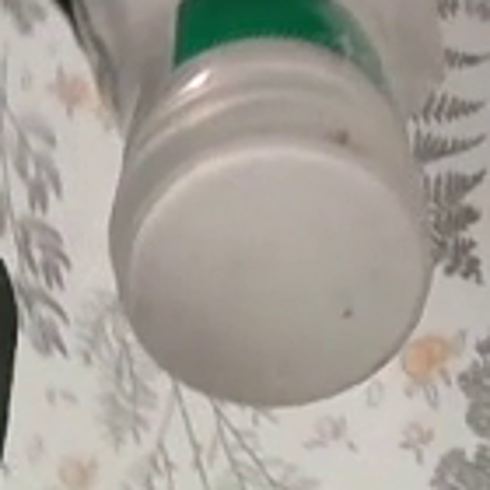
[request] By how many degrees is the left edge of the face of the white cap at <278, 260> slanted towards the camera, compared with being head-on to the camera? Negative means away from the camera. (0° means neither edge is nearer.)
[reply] 3
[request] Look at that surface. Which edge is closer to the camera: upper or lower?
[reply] the upper edge
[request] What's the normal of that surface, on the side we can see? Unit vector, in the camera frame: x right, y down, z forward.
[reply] (0.02, 0.47, -0.88)
